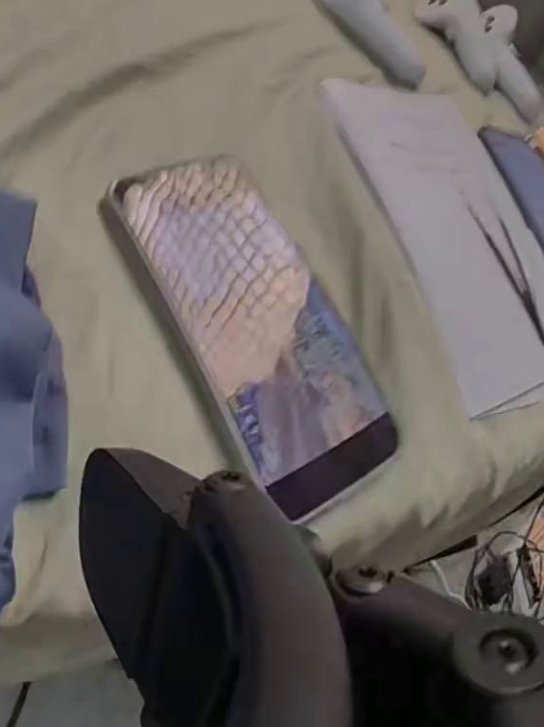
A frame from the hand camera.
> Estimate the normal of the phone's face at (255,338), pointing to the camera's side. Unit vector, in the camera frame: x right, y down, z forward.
(0.48, -0.41, -0.77)
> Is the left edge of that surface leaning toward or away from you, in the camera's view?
toward
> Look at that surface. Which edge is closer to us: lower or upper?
the lower edge
